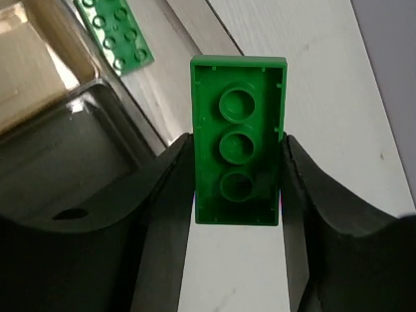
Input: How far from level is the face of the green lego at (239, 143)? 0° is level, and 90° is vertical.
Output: 34°
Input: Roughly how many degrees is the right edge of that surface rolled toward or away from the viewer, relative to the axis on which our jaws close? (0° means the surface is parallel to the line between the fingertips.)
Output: 1° toward the viewer
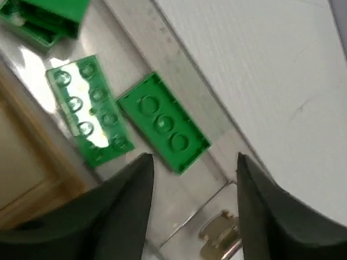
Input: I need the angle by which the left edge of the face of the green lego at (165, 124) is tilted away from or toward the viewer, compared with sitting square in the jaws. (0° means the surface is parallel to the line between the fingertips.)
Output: 25° toward the viewer
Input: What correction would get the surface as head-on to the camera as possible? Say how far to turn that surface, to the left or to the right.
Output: turn it 17° to the left
